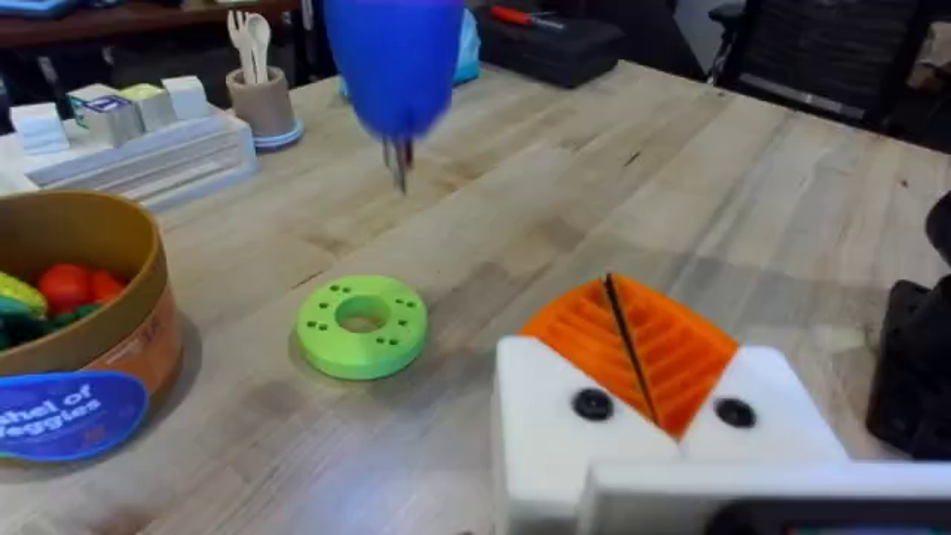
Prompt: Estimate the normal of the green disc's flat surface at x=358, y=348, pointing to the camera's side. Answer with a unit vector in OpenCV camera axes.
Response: (0.10, -0.77, -0.63)

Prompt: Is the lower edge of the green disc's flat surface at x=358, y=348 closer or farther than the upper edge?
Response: closer

